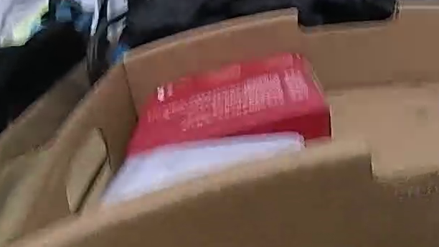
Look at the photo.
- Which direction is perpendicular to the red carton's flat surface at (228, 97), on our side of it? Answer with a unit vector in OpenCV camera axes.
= [-0.23, -0.88, -0.42]
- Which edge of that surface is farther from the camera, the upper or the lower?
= upper
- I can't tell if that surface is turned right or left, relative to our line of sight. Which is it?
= left
